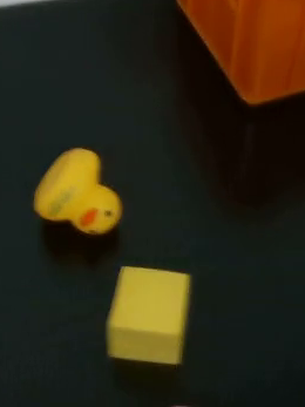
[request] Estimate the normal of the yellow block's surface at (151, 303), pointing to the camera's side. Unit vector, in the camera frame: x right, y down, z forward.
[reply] [0.03, -0.61, -0.79]
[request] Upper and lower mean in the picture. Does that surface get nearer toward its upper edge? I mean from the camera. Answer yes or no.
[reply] no
